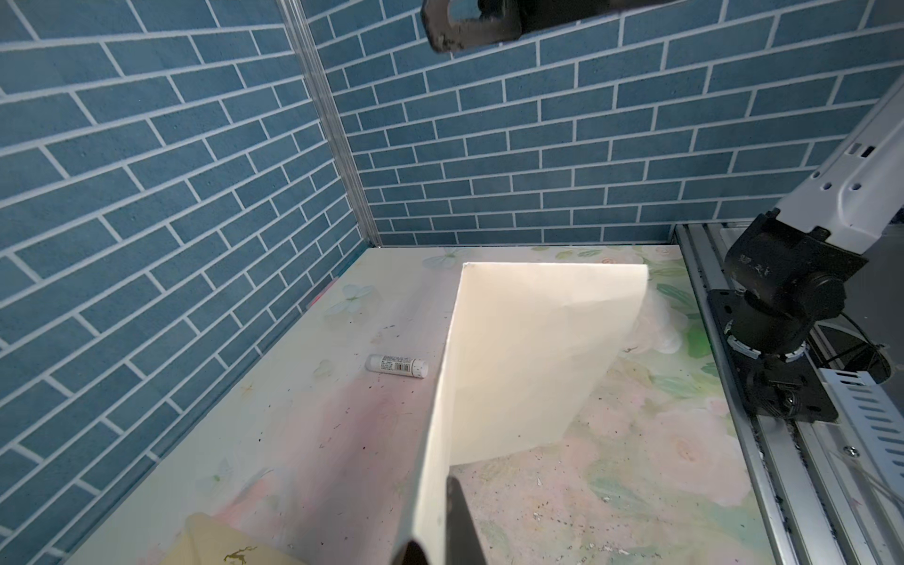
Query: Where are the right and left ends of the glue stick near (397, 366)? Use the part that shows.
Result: (428, 370) and (365, 361)
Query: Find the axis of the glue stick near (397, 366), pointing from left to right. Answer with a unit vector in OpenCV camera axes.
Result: x=0.93, y=0.03, z=-0.36
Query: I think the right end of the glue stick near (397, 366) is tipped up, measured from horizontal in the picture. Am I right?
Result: no
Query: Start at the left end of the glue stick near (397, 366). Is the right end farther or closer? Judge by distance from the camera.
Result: closer
